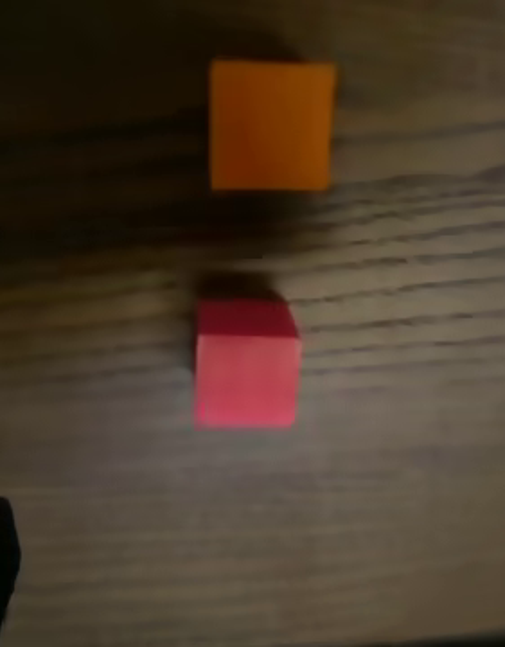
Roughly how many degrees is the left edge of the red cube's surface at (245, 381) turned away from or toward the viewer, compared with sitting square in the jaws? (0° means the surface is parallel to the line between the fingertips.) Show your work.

Normal (right, down, forward): x=0.08, y=0.37, z=-0.93
Line between the fingertips: x=0.99, y=0.01, z=-0.11
Result: 11° toward.

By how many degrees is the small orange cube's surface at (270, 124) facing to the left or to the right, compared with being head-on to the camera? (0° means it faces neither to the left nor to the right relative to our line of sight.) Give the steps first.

Normal (right, down, forward): x=0.09, y=0.41, z=-0.91
Result: 7° right.

